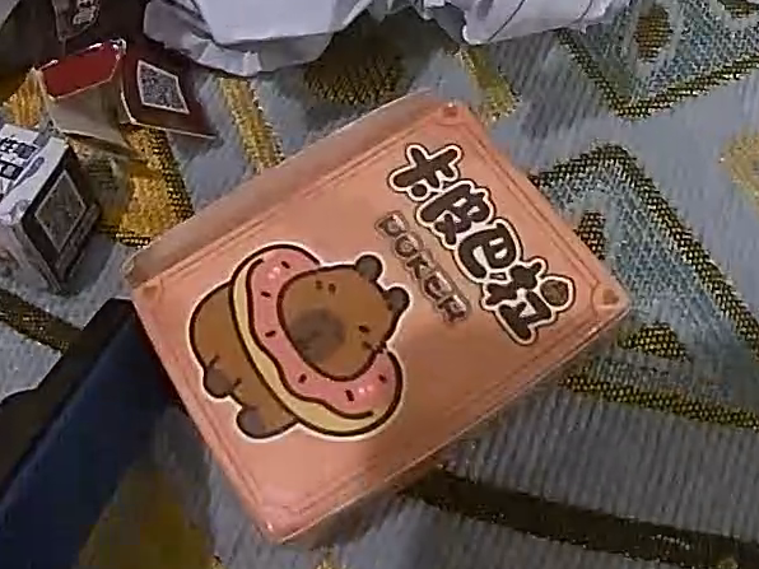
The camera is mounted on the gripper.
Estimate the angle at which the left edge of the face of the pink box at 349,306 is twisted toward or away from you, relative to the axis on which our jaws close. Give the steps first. Normal (right, down, forward): x=-0.13, y=-0.31, z=-0.94
Line between the fingertips: x=0.99, y=0.02, z=-0.14
Result: 0°.
